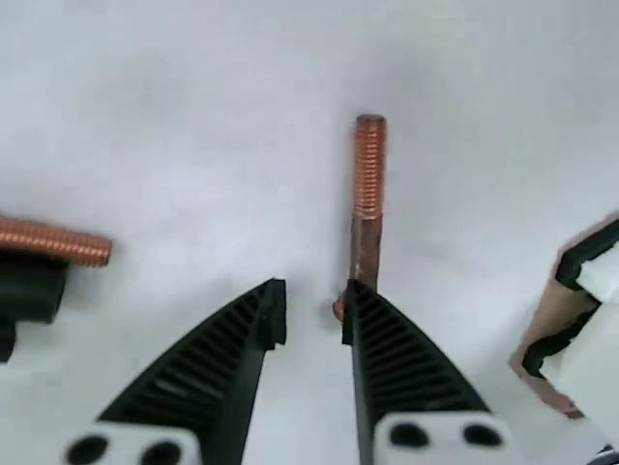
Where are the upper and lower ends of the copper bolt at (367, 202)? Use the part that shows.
(372, 114) and (363, 288)
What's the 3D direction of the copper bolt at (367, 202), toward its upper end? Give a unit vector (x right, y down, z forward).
x=-0.01, y=-0.89, z=-0.45
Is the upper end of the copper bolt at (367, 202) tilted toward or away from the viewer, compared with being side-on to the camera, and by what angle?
24 deg toward the viewer
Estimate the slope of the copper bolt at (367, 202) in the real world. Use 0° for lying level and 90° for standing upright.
3 deg
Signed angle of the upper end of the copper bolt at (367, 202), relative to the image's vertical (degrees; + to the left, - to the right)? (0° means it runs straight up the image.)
-3
